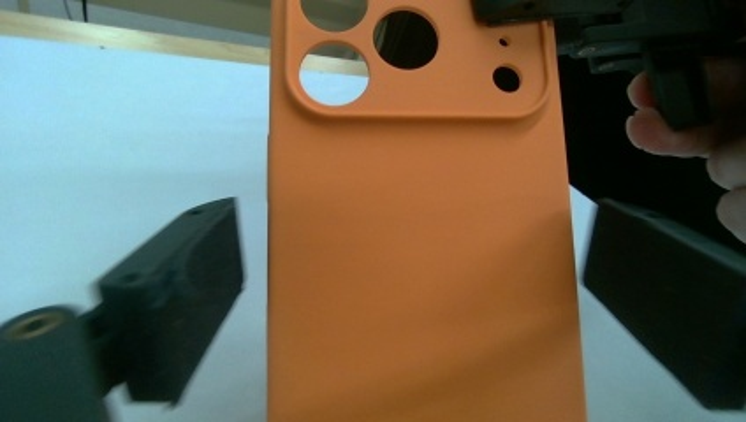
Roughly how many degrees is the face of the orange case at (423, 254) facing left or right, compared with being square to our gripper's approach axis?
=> Right by 6°
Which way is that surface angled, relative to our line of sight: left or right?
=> Right
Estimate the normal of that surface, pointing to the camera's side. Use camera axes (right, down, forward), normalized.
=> x=0.10, y=-0.09, z=-0.99
